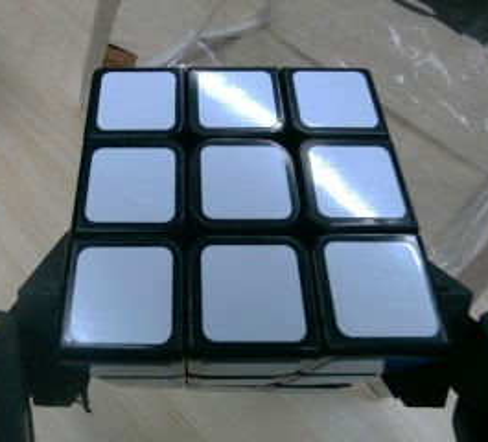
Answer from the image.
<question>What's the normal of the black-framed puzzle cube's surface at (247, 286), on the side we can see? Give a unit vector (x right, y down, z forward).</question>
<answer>[0.12, -0.46, -0.88]</answer>
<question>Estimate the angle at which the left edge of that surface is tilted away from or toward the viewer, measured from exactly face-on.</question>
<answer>8 degrees toward</answer>
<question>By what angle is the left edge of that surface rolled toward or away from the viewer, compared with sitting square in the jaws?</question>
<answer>1 degree away</answer>
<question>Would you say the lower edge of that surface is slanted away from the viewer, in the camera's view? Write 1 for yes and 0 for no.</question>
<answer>0</answer>
